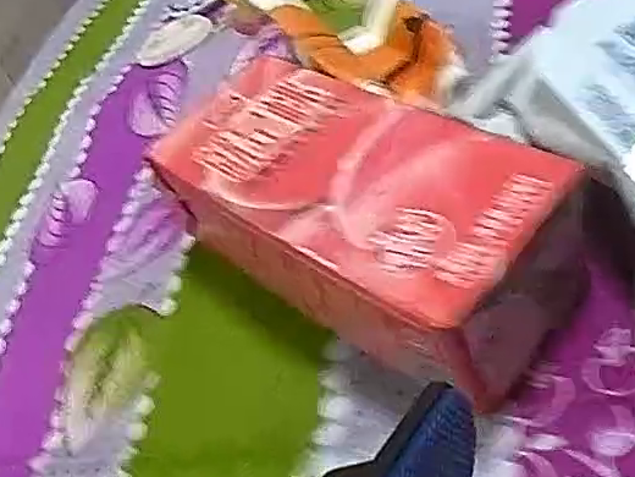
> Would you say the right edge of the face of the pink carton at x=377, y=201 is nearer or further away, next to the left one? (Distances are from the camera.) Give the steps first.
Normal (right, down, forward): [-0.37, -0.65, -0.66]
Result: nearer
